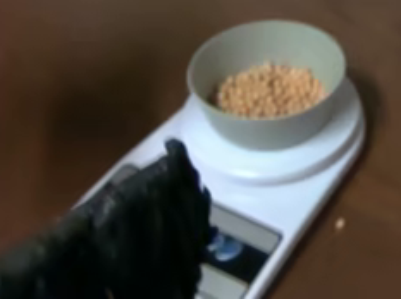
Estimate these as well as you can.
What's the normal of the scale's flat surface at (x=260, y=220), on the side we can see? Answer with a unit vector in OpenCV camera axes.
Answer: (-0.21, -0.59, -0.78)
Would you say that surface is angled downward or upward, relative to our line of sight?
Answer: up
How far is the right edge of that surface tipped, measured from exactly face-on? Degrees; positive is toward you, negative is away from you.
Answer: 10
